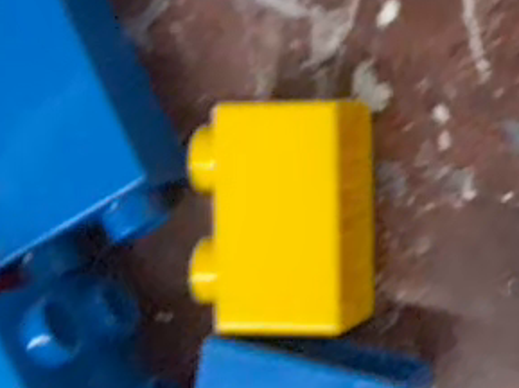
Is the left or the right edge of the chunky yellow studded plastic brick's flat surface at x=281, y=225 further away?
left
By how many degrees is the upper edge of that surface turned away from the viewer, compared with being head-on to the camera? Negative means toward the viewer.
-6
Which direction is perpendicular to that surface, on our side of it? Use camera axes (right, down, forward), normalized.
[-0.40, 0.07, -0.91]
